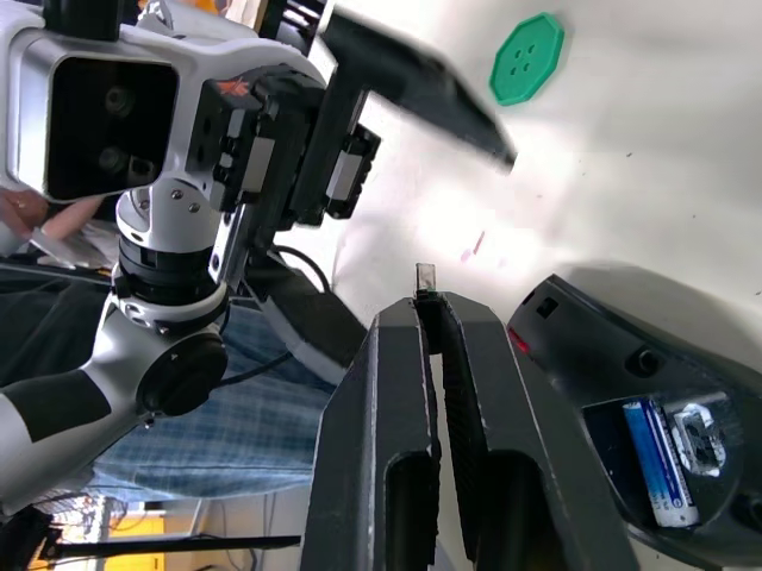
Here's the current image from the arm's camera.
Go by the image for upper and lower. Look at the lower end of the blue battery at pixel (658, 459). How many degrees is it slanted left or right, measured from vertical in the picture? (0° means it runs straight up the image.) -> 18 degrees right
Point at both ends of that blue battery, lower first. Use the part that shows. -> (680, 526) and (638, 399)
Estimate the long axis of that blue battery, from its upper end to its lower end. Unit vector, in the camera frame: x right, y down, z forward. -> (0.19, 0.94, -0.28)
